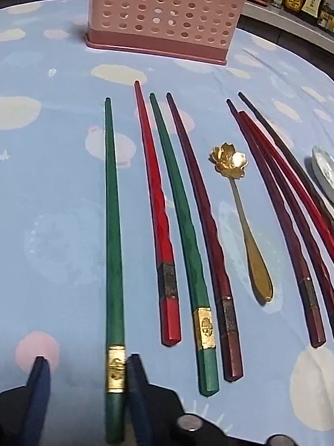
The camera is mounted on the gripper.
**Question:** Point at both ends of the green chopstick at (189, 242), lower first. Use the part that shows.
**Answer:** (210, 395) and (150, 93)

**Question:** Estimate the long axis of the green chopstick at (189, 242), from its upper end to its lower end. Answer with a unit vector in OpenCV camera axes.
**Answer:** [0.13, 0.77, -0.62]

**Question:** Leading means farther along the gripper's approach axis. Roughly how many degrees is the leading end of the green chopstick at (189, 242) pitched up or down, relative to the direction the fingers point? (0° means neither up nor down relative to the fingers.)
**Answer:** 46° up.

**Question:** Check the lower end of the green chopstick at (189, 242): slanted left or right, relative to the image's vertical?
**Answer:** Right.

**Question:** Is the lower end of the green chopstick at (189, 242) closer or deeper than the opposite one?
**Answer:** Closer.

